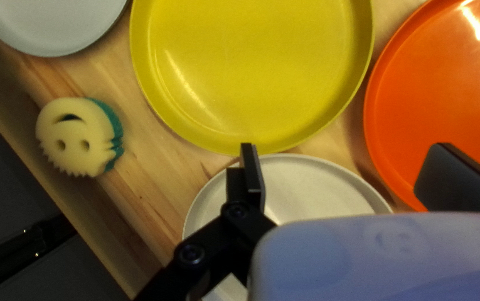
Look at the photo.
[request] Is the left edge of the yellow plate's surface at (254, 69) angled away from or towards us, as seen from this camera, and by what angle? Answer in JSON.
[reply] {"direction": "away", "degrees": 7}
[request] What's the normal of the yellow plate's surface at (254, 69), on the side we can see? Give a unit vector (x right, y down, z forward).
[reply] x=-0.16, y=0.18, z=-0.97
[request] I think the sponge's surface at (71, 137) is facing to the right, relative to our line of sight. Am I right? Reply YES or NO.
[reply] NO
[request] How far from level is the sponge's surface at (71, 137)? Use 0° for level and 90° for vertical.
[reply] 1°.
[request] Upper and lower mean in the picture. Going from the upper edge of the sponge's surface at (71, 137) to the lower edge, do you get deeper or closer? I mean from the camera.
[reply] Deeper.
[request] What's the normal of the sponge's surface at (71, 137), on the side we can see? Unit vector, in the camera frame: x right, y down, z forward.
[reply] x=-0.16, y=0.19, z=-0.97
